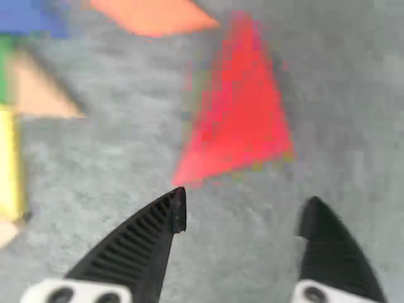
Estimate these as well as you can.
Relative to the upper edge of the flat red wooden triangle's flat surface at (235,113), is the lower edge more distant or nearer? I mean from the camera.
More distant
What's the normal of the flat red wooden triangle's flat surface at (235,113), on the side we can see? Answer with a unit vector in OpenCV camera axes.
(-0.06, 0.28, -0.96)
